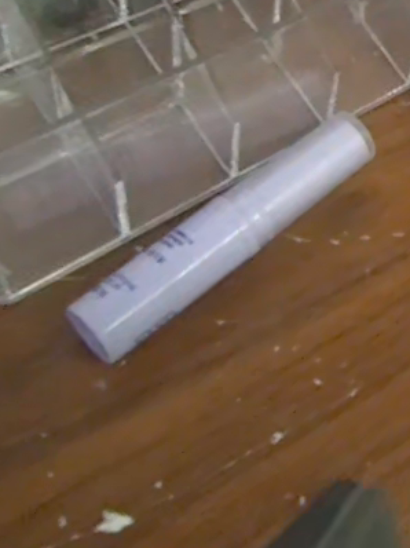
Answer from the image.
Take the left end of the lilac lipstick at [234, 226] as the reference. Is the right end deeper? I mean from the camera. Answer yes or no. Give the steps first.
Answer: Ends: right [365, 127]; left [82, 342]
Axis, left to right (right, down, forward): [0.78, -0.59, 0.19]
Result: yes
